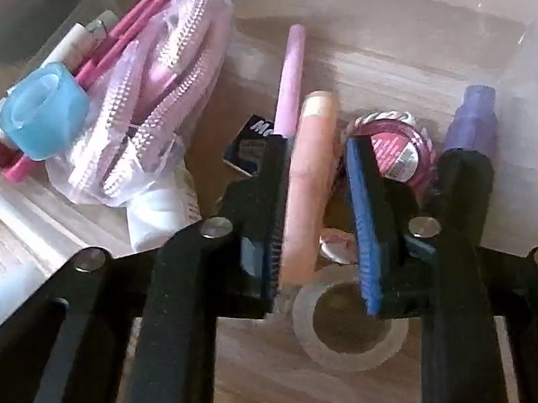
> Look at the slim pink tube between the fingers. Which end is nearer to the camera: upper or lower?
lower
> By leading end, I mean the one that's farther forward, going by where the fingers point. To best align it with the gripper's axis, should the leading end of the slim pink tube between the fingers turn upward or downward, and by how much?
turn it 22° down
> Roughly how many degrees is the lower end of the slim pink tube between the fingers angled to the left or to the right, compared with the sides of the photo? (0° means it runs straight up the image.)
8° left
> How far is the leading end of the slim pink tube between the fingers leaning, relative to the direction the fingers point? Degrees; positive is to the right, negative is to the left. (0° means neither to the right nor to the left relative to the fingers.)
6
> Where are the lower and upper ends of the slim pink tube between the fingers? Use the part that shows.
(295,288) and (321,91)
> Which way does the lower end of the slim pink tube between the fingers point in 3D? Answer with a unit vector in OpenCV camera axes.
(-0.17, 0.84, -0.52)
